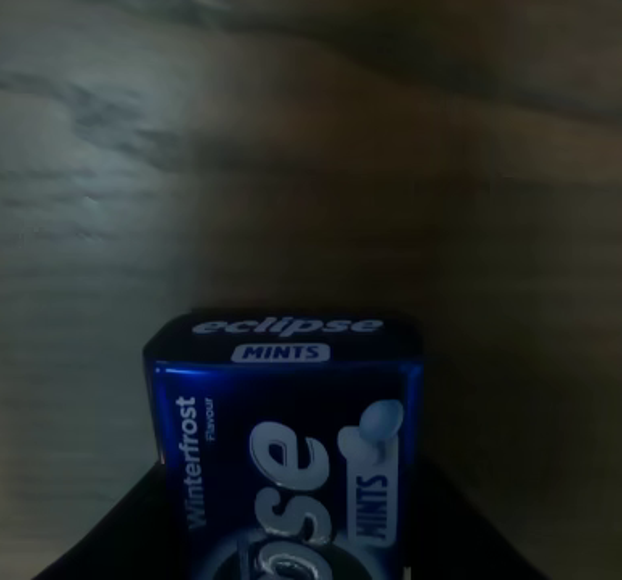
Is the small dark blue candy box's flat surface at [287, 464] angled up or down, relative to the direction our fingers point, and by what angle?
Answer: up by 12 degrees
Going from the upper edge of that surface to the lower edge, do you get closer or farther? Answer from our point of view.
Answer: farther
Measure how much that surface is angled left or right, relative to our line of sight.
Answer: left by 7 degrees
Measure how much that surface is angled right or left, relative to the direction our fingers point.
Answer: left by 2 degrees
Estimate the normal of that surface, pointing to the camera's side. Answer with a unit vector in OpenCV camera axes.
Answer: x=-0.07, y=0.28, z=-0.96
